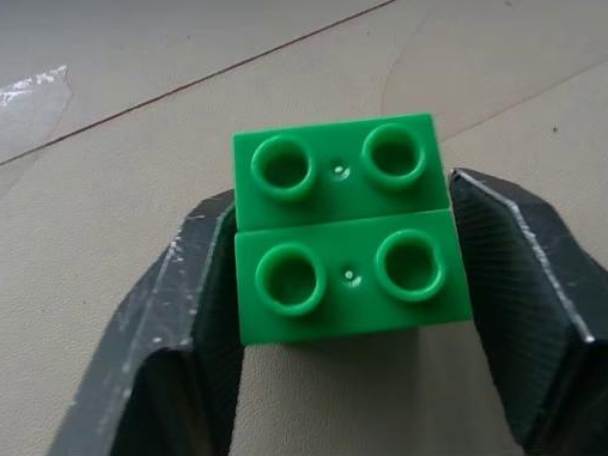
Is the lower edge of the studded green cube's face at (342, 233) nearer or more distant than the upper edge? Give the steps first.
Normal (right, down, forward): [-0.03, -0.31, -0.95]
Result: Nearer.

